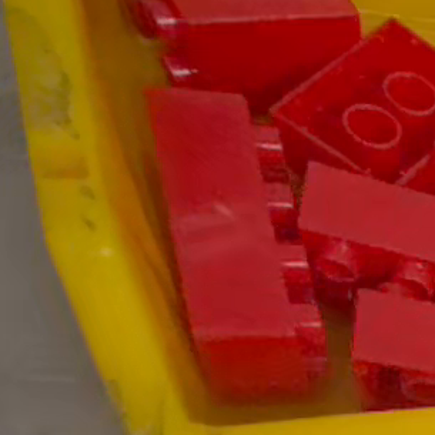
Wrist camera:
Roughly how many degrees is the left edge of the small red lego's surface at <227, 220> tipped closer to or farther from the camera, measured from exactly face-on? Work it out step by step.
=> Normal (right, down, forward): (-0.07, -0.57, -0.82)
Result: Farther from the camera by 5 degrees.
